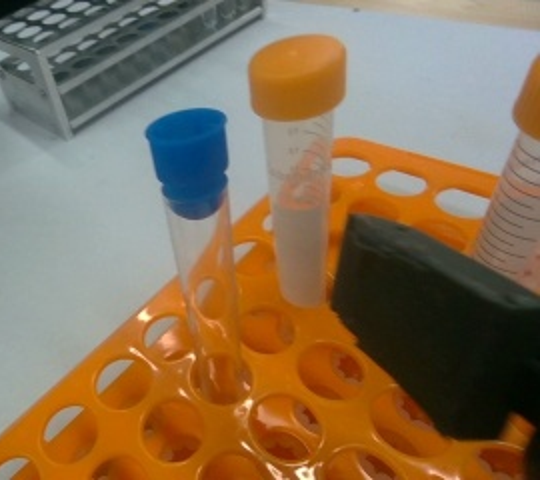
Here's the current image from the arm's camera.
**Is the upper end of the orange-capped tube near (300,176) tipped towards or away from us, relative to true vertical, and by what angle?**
0 degrees

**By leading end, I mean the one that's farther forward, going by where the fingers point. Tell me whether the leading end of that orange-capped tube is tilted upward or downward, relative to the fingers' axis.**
down

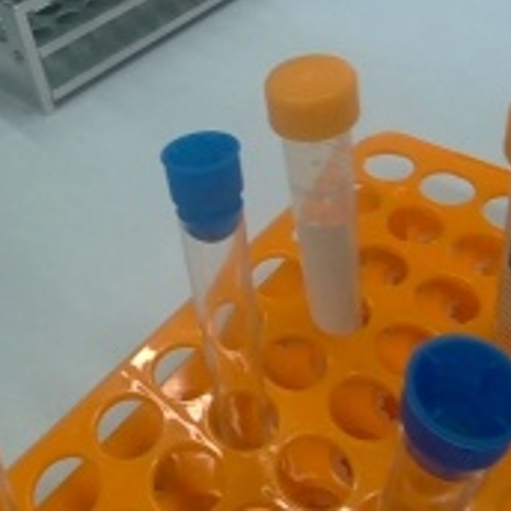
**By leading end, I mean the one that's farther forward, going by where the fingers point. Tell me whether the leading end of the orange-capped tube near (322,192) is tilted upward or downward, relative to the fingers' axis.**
down

